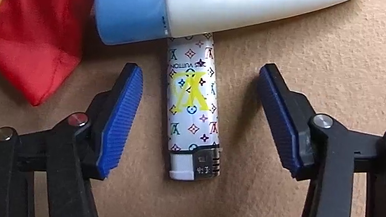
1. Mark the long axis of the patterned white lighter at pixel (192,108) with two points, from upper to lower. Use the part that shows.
(190,34) and (195,180)
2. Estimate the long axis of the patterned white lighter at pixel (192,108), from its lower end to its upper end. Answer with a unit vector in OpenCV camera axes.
(-0.03, -1.00, 0.03)
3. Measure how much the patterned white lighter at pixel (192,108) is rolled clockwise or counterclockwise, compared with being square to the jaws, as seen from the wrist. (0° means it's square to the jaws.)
2° CCW
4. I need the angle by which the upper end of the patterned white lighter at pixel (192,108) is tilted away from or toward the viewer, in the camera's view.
2° away
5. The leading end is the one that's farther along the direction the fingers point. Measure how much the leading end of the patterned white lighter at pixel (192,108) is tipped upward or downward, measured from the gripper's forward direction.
50° up
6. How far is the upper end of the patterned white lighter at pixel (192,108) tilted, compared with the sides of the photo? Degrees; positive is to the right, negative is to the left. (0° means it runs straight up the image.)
-2
